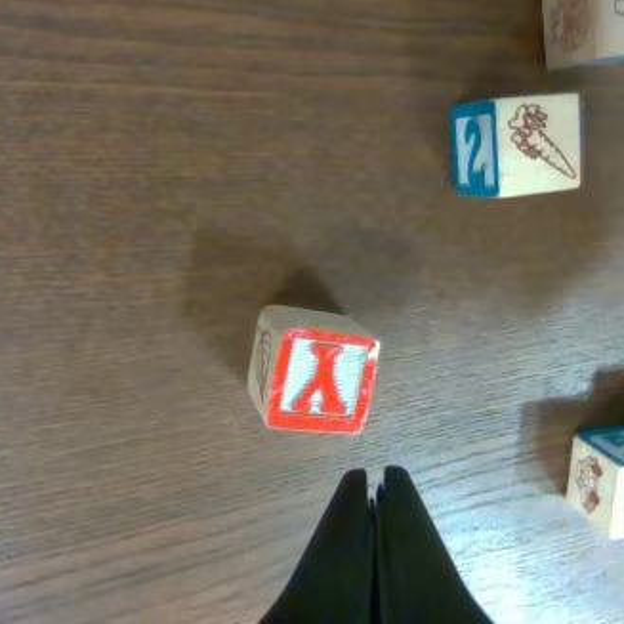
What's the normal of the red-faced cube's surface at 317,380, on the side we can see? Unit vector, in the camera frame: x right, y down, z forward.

x=0.24, y=0.22, z=-0.95

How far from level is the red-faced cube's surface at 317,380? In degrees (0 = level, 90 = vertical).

1°

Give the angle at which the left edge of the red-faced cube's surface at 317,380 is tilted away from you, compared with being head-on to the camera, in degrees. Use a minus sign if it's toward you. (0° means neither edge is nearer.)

-15

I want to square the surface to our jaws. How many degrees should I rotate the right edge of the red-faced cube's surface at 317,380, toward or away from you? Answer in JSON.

{"turn": "toward", "degrees": 20}

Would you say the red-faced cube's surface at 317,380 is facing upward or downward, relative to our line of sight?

Down

